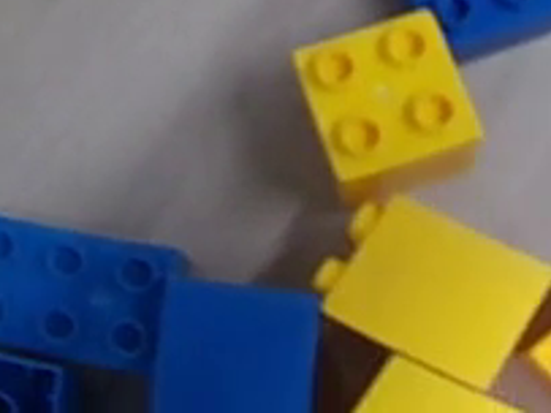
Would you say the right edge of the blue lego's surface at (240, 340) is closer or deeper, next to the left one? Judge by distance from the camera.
Closer

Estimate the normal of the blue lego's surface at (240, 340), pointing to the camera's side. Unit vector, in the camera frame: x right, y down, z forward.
(-0.12, -0.16, -0.98)

